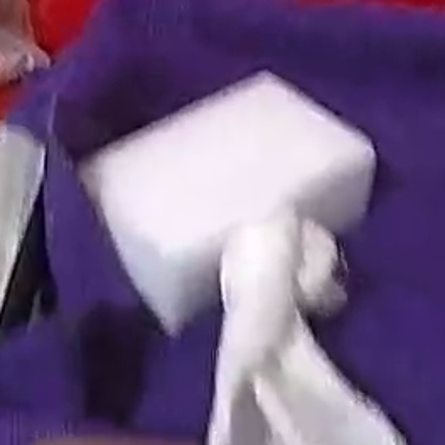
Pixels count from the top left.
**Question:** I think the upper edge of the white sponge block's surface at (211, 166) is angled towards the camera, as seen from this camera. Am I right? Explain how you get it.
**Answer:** Normal (right, down, forward): [0.07, -0.71, -0.70]
Result: nope

